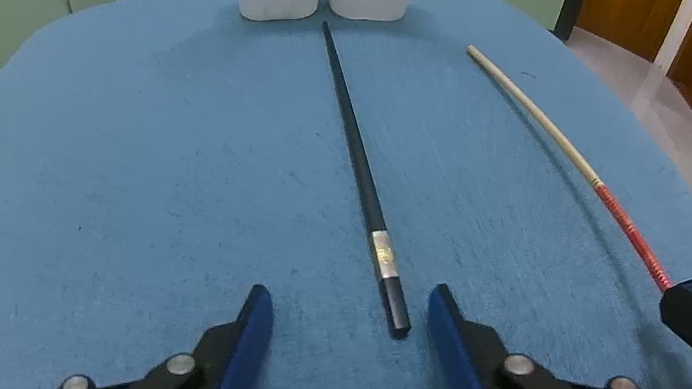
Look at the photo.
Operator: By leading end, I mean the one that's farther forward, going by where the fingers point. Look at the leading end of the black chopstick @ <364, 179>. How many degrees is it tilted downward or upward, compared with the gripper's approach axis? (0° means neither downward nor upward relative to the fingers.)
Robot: 35° upward
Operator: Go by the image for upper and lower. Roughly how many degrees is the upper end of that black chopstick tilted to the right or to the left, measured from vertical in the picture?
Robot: 14° to the left
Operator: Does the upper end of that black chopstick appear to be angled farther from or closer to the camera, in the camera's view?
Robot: farther from the camera
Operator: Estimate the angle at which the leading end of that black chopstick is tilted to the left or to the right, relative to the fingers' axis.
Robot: 11° to the left
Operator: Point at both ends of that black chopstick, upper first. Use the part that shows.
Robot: <323, 22> and <402, 338>
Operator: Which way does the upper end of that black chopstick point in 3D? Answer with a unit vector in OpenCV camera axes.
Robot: (-0.15, -0.75, 0.65)
